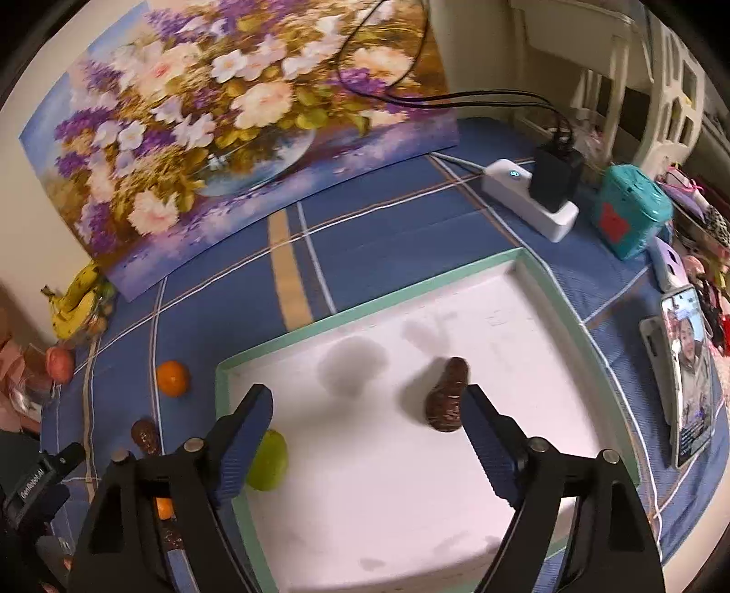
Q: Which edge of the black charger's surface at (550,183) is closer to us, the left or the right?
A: The right edge
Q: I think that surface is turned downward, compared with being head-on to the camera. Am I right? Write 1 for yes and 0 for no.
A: 1
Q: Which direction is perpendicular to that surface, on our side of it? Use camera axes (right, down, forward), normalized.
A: x=-0.77, y=0.63, z=-0.14
